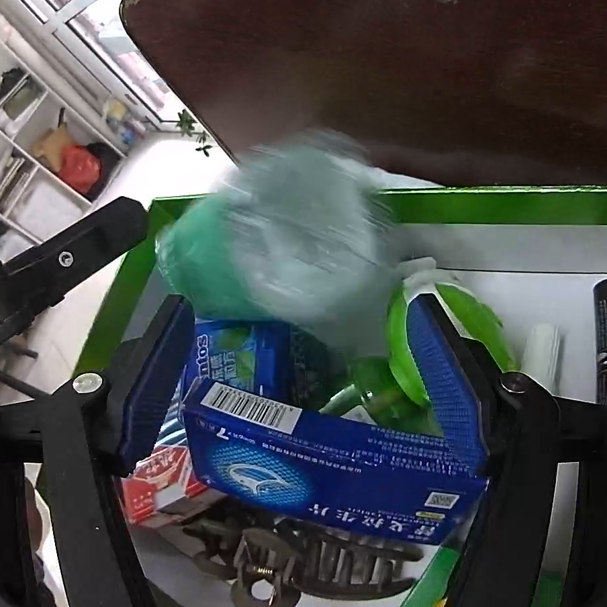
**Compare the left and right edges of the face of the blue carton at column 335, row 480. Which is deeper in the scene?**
Left.

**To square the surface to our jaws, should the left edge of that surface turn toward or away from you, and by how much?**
Turn it toward me by 19°.

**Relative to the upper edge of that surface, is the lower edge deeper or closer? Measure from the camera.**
Deeper.

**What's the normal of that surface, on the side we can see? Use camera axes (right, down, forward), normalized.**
[-0.32, 0.44, -0.84]

